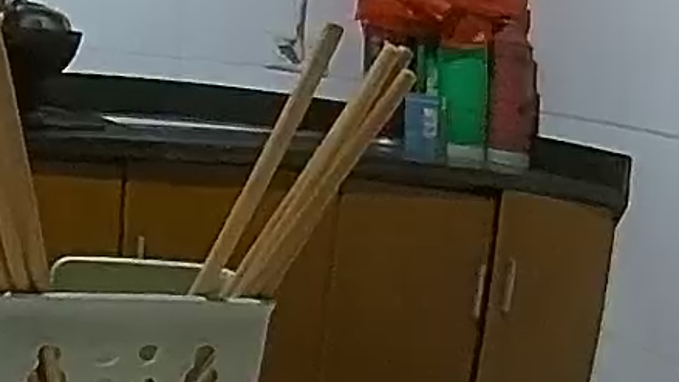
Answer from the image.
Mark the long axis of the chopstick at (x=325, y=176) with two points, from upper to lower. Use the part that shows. (x=405, y=49) and (x=240, y=301)
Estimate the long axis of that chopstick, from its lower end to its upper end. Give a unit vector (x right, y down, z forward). x=0.57, y=-0.81, z=-0.09
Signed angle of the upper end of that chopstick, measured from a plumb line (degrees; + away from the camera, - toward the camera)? -2
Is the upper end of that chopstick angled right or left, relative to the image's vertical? right
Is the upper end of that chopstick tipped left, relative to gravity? no
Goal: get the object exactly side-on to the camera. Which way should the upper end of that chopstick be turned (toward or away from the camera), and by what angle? turn it 5° away from the camera
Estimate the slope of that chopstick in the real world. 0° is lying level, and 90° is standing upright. 63°
